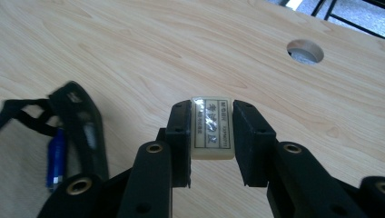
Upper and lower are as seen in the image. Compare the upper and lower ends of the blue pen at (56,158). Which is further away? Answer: upper
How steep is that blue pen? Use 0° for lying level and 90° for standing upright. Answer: 1°
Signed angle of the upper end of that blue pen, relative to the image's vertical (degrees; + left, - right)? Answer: -6
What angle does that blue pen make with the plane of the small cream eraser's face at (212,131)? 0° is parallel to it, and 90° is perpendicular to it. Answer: 3°
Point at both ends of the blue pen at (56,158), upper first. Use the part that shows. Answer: (59,128) and (53,191)
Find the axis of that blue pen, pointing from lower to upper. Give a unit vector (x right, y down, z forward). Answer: (-0.24, -0.84, 0.48)
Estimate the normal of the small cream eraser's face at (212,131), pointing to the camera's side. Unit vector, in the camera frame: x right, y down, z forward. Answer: (-0.01, -0.45, -0.89)
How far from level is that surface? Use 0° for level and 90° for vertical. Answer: 4°
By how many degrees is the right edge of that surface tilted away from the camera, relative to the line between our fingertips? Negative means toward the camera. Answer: -1
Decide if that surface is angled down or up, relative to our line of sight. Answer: up
